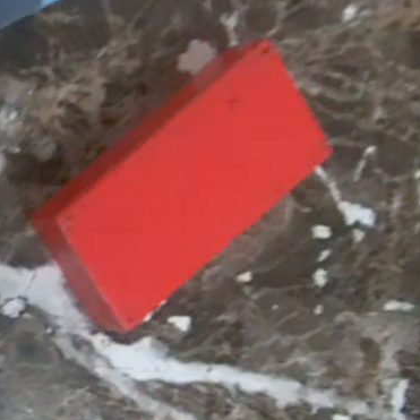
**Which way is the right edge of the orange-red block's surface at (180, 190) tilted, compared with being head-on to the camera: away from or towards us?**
Away

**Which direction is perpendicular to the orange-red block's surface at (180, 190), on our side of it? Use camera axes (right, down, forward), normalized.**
x=0.58, y=0.04, z=-0.81

